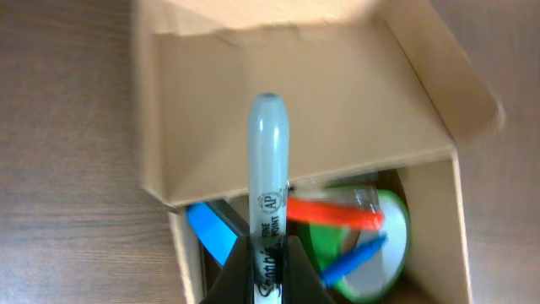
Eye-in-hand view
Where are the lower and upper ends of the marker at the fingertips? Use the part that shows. (267, 303) and (268, 93)
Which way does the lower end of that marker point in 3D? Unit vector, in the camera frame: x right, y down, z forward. [-0.01, 0.94, 0.34]
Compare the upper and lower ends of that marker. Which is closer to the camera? The upper end.
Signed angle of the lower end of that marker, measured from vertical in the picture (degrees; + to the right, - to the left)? 0
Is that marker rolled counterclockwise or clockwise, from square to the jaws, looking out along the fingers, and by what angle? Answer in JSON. {"direction": "none", "degrees": 0}
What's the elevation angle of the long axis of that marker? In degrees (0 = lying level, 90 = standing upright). 17 degrees.
